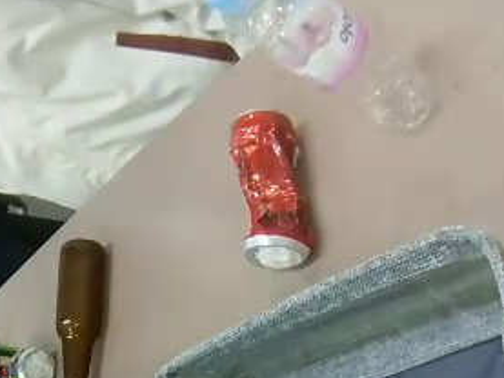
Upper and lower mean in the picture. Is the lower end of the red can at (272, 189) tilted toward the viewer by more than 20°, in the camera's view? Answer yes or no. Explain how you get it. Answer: Ends: lower (285, 269); upper (257, 110)
Axis, upper to lower (right, down, forward): x=0.12, y=0.83, z=-0.54
Result: yes
